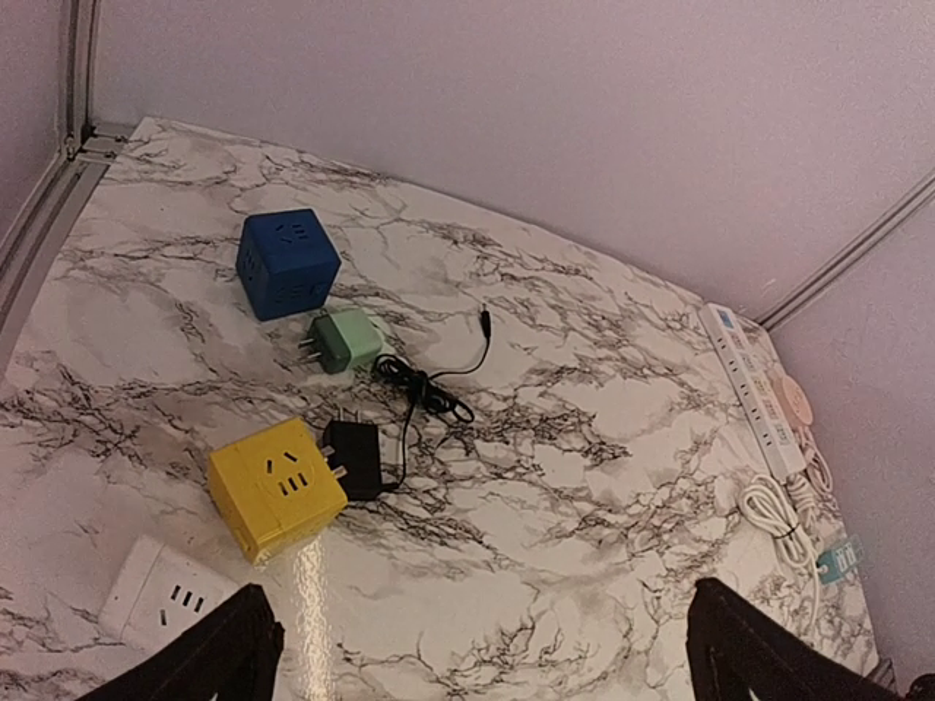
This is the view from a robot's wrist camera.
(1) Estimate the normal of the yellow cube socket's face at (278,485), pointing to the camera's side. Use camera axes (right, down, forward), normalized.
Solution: (0.44, -0.53, -0.72)
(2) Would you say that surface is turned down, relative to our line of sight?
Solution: no
